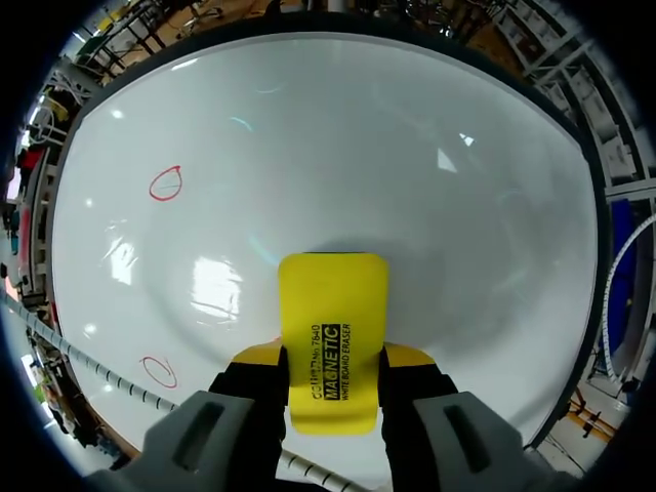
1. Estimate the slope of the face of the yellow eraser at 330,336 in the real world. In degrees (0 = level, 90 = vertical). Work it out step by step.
Normal (right, down, forward): x=-0.02, y=-0.02, z=-1.00
Up: x=-0.02, y=-0.02, z=-1.00
Result: 0 degrees
